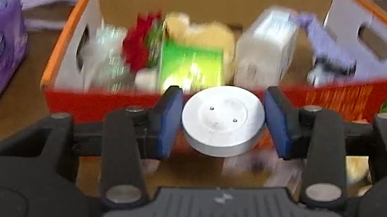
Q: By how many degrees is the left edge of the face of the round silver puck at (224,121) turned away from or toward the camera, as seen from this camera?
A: Away from the camera by 3 deg.
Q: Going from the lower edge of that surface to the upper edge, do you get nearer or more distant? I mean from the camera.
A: More distant.
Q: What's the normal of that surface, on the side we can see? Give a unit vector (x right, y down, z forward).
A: x=-0.12, y=-0.55, z=-0.83
